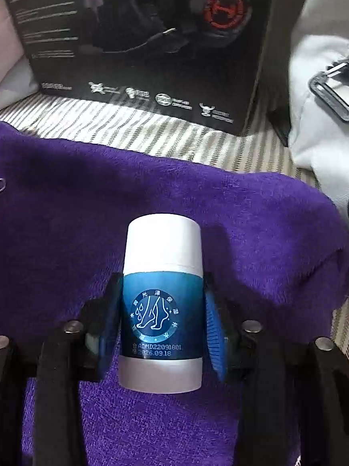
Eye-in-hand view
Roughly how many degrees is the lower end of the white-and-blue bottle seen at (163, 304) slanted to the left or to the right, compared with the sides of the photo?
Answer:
1° left
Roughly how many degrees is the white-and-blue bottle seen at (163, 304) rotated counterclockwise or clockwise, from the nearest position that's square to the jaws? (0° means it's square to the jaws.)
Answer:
2° CW
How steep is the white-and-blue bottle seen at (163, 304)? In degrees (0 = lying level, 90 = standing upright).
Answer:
4°
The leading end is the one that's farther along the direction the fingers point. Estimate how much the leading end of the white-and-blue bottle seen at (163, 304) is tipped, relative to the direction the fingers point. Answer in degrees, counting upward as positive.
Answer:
51
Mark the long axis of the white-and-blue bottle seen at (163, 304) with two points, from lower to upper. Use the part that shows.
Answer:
(161, 393) and (165, 214)
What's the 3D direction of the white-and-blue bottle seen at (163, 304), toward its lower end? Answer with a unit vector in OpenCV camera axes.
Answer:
x=0.00, y=0.93, z=-0.36
